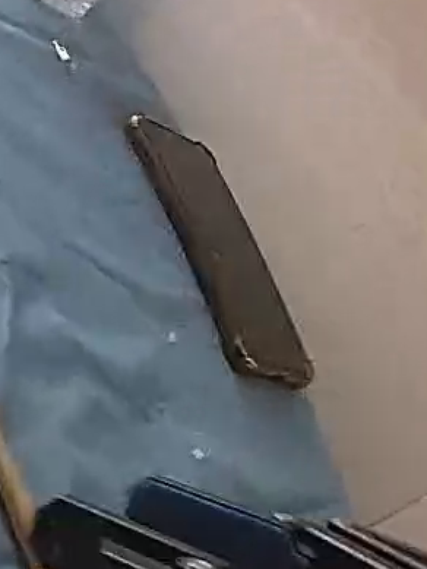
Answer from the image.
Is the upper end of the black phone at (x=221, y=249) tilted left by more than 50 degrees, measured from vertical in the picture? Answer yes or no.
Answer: no
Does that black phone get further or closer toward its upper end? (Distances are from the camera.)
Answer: further
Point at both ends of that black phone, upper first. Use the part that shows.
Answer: (x=145, y=107) and (x=285, y=397)
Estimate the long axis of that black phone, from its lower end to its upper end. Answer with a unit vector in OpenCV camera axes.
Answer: (-0.40, -0.82, 0.40)
